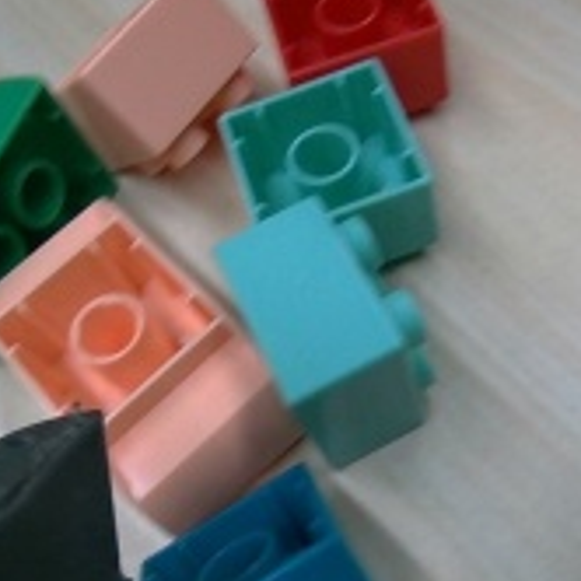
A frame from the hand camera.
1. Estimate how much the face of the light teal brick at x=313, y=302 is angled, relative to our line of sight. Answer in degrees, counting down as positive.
-30
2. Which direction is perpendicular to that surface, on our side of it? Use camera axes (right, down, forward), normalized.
(-0.24, -0.51, -0.83)
